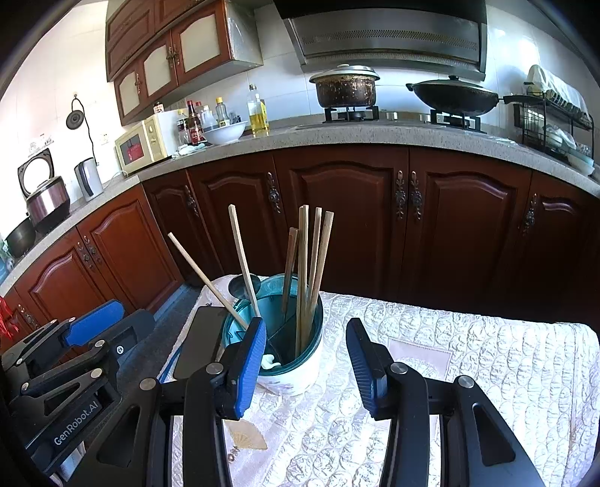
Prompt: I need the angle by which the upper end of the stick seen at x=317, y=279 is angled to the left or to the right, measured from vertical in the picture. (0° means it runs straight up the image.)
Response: 11 deg right

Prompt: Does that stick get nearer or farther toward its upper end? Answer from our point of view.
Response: nearer

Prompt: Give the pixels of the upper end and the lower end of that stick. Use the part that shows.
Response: x=330, y=211 and x=303, y=346

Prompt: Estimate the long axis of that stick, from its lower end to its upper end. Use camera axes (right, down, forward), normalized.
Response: [0.14, -0.94, -0.29]

